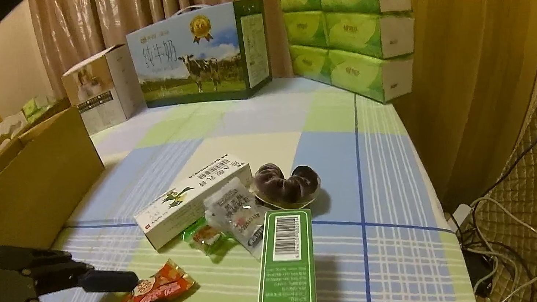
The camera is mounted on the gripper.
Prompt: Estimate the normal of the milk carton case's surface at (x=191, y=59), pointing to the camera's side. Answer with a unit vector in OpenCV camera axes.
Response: [-0.35, 0.51, -0.79]

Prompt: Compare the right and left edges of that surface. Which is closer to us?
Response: Right.

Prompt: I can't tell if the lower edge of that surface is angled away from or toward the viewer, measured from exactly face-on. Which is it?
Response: Away.

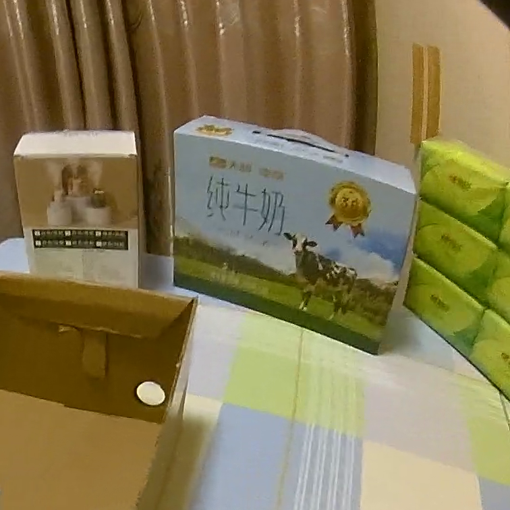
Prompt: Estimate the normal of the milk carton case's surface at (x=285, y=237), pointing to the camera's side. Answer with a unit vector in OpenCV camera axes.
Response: [-0.22, 0.34, -0.91]

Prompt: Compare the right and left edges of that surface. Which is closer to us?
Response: Right.

